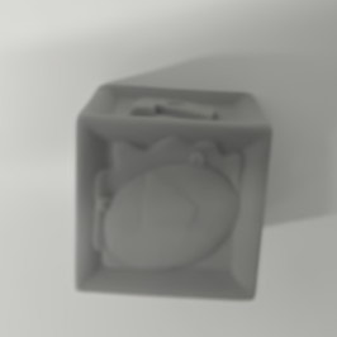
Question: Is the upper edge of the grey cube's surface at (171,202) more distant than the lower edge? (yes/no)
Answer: No

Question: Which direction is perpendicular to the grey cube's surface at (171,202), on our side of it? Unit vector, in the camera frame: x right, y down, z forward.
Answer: [-0.01, 0.23, -0.97]

